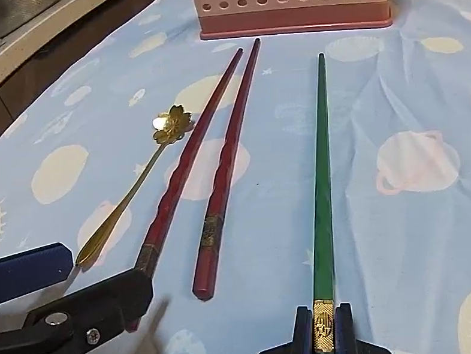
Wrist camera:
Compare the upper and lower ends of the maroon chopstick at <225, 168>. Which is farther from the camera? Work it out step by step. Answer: Ends: upper <258, 38>; lower <201, 300>
Axis, lower to upper (right, down, forward): (0.12, -0.69, 0.71)
Result: Upper.
